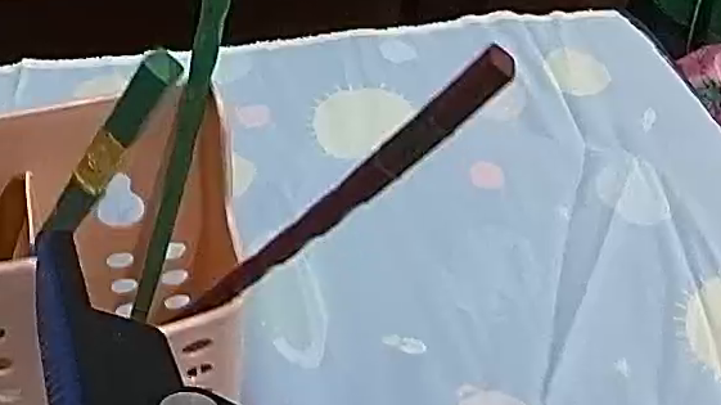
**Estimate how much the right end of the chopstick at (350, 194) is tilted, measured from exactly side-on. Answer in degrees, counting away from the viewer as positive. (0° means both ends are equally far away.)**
-46

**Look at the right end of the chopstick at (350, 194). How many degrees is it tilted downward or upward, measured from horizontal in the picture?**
39 degrees upward

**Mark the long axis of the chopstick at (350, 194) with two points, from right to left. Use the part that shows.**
(509, 55) and (180, 321)

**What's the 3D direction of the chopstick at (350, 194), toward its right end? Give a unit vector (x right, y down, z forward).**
x=0.60, y=-0.45, z=-0.67

